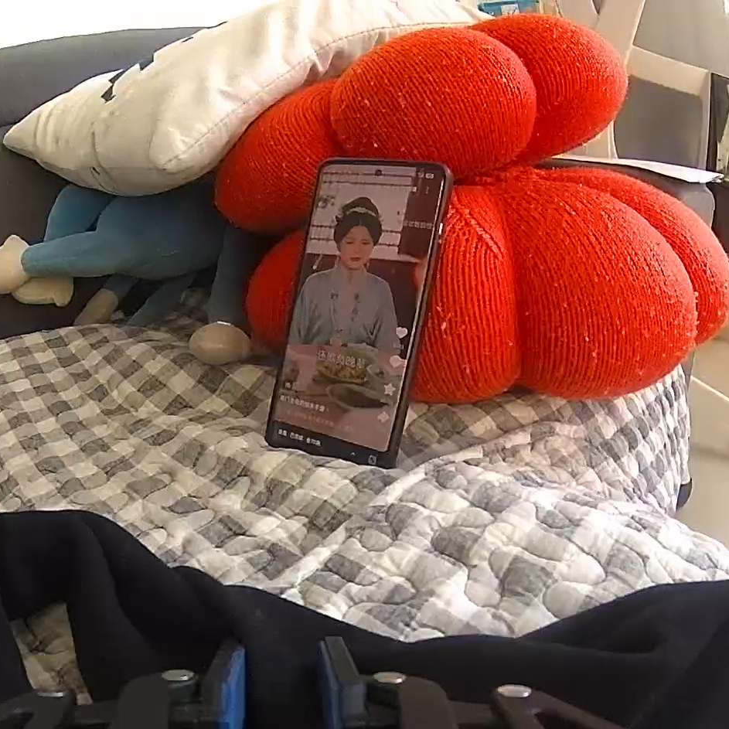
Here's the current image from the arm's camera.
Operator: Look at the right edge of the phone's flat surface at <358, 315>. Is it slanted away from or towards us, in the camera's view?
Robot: towards
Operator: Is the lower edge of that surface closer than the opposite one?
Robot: yes
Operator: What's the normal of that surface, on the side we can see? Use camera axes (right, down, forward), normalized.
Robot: [-0.44, -0.09, -0.89]
